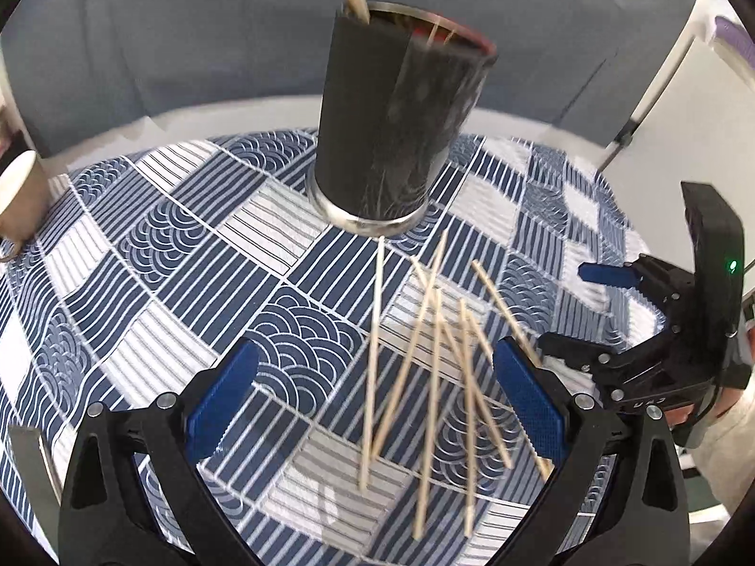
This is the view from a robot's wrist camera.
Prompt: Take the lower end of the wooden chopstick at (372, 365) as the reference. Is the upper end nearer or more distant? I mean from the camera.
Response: more distant

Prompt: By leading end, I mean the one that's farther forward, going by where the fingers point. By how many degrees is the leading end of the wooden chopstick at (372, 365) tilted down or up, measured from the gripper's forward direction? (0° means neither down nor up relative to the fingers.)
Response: up by 44°

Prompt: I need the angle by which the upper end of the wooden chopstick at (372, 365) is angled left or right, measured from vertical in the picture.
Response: right by 4°

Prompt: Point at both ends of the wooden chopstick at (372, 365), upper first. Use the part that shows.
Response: (381, 236) and (363, 491)

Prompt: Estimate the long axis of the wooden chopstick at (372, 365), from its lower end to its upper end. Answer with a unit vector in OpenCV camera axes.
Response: [0.06, -0.90, 0.44]

